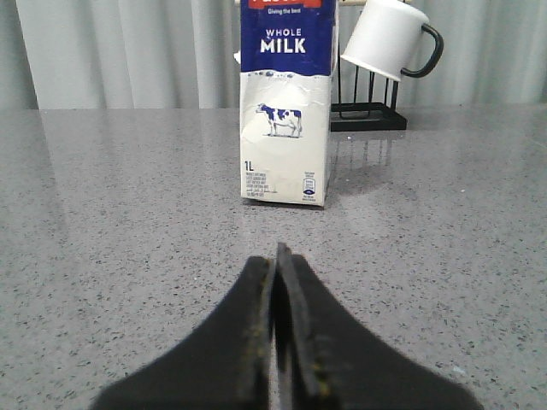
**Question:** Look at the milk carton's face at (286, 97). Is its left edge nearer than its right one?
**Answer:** No

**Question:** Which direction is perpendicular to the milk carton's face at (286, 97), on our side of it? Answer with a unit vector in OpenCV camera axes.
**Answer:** (-0.26, 0.34, -0.90)

